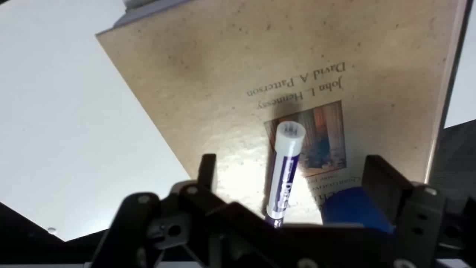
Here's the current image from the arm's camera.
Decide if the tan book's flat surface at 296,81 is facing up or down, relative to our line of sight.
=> down
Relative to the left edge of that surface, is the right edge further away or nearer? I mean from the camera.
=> further away
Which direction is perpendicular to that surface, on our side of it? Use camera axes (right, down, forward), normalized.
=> x=0.07, y=0.64, z=-0.77
